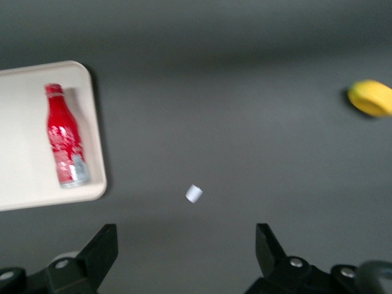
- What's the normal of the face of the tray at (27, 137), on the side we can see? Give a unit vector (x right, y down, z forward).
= (-0.04, 0.02, -1.00)
